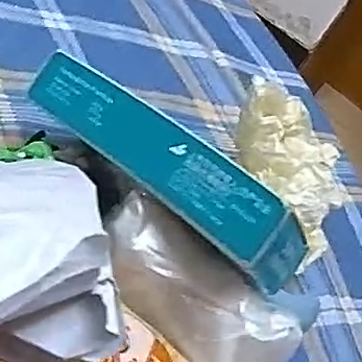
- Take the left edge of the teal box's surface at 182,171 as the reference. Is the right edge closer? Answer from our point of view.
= yes
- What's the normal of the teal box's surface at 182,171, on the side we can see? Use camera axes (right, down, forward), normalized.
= [-0.31, -0.24, -0.92]
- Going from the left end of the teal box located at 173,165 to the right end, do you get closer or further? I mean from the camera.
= closer
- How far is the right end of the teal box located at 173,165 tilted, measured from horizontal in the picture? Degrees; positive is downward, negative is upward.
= 37
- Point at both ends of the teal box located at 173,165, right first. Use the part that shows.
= 299,266 and 38,72
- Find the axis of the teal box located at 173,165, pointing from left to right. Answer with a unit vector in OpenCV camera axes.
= [0.75, 0.53, -0.39]
